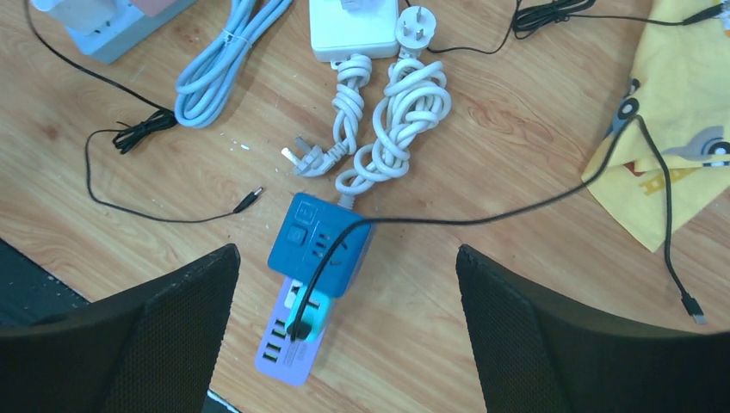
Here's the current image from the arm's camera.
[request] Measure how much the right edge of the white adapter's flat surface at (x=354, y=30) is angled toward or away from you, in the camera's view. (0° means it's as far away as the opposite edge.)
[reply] 5 degrees toward
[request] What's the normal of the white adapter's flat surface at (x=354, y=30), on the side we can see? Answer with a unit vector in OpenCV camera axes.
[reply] [-0.06, 0.00, -1.00]
